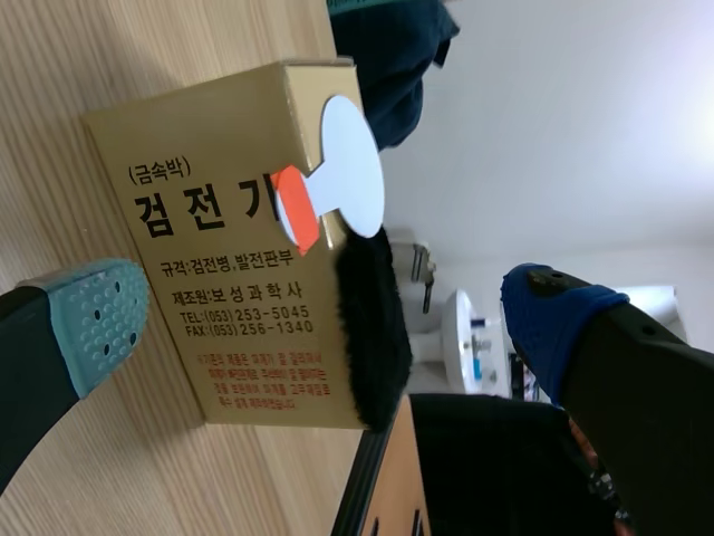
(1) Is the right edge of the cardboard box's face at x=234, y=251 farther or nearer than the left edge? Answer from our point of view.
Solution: nearer
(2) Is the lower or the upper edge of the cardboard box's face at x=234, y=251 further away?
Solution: lower
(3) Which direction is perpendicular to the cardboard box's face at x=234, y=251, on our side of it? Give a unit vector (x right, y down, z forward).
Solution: x=-0.28, y=0.39, z=-0.87
